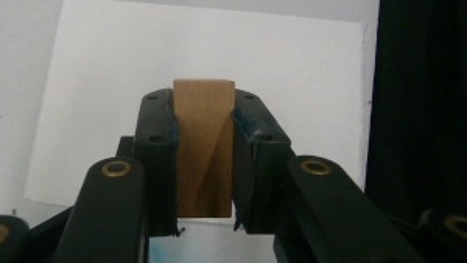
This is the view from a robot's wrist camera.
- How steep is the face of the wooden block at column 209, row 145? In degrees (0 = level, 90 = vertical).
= 23°
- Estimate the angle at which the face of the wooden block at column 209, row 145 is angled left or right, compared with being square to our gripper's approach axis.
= right by 2°
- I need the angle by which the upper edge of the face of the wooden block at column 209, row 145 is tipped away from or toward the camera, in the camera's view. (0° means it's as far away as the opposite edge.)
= toward by 13°
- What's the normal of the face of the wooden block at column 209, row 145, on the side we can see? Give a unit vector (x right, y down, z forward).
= (0.19, 0.18, -0.97)
